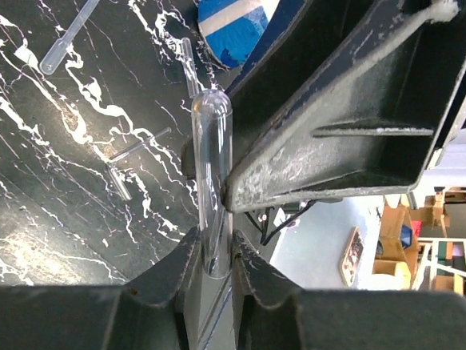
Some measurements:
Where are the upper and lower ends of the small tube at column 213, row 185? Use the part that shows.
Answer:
column 210, row 89 and column 216, row 278
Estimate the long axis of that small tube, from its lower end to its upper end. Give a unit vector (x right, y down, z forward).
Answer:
(0.00, -0.85, -0.52)
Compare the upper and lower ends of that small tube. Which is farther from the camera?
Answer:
The lower end.
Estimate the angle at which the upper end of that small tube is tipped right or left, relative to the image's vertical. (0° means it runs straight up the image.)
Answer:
Left by 2°.
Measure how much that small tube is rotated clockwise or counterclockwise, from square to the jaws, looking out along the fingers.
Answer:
Counterclockwise by 2°.
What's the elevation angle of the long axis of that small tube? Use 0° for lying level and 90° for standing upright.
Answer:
25°.
